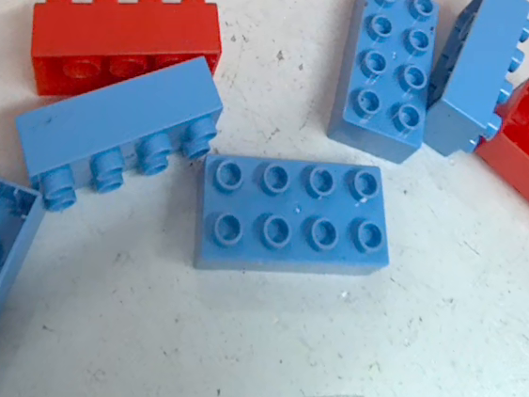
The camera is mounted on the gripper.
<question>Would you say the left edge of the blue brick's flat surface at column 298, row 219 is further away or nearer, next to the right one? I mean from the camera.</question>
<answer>nearer</answer>
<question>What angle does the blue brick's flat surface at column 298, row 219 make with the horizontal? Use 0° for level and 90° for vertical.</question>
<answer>2°</answer>
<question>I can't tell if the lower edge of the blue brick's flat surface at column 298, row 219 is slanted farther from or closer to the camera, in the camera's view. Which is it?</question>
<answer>closer</answer>
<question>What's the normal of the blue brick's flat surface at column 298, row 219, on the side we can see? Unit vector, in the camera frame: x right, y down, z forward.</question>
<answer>x=0.23, y=-0.28, z=-0.93</answer>
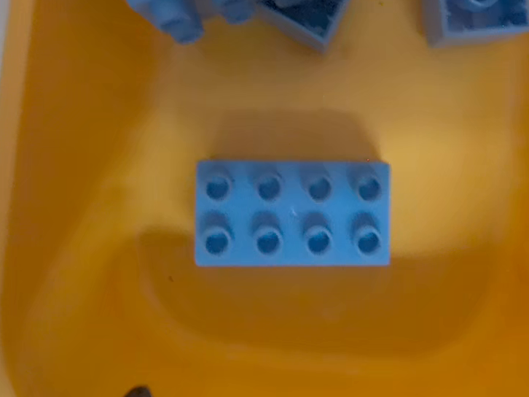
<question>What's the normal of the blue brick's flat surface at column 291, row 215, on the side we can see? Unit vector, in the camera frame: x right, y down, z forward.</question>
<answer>x=-0.09, y=0.09, z=-0.99</answer>
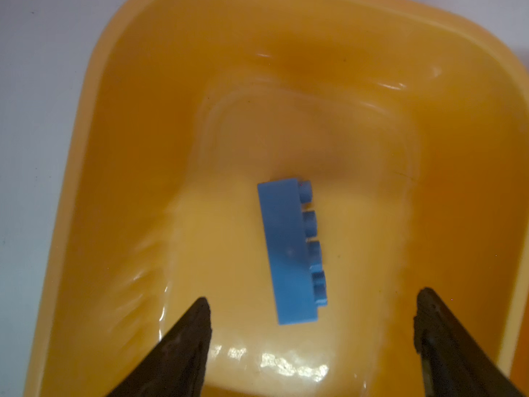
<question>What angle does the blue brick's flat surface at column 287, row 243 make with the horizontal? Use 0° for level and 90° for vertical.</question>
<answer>3°</answer>
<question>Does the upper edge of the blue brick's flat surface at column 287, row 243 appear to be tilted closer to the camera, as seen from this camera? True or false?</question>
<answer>true</answer>
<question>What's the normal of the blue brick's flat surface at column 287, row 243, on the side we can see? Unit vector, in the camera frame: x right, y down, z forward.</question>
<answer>x=-0.17, y=0.10, z=-0.98</answer>
